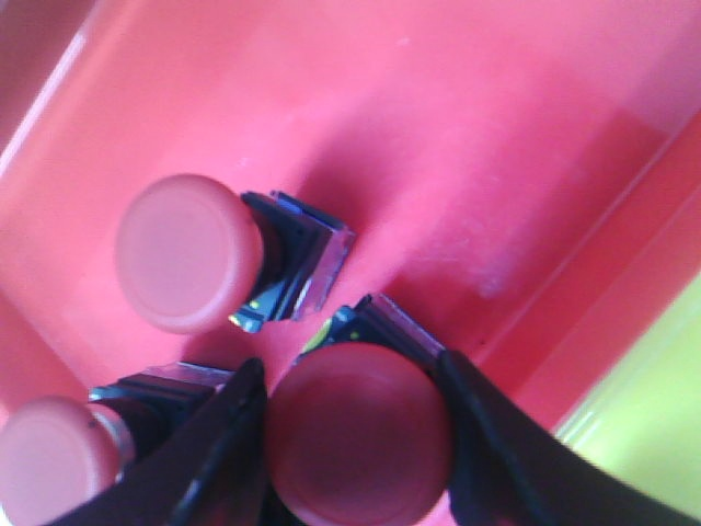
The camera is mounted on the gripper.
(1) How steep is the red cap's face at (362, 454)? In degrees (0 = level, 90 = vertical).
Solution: 15 degrees
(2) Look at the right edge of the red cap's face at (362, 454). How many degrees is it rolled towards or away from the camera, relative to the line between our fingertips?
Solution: towards by 4 degrees
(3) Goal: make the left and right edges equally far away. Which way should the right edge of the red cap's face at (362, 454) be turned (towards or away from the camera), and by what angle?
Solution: turn it away from the camera by 4 degrees
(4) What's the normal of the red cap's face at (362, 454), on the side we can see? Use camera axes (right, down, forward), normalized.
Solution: x=-0.08, y=-0.12, z=-0.99
